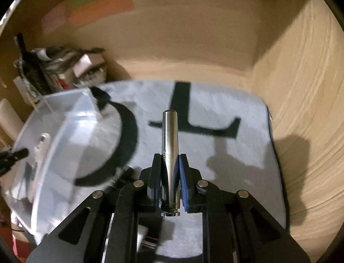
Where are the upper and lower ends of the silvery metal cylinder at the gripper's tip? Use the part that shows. (x=169, y=109) and (x=171, y=216)
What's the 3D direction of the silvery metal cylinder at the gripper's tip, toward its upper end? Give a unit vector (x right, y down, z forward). x=-0.02, y=-0.90, z=0.43
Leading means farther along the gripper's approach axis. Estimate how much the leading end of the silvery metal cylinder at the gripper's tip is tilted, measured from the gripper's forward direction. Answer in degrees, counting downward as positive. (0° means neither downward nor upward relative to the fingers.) -47
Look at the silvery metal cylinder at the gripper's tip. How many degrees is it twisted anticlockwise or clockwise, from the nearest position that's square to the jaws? anticlockwise by 1 degree
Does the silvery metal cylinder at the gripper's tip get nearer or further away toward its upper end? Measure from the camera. further away
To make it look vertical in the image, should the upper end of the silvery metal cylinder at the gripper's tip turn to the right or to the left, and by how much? turn it right by 1 degree
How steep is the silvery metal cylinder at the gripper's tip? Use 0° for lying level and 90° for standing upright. 11 degrees
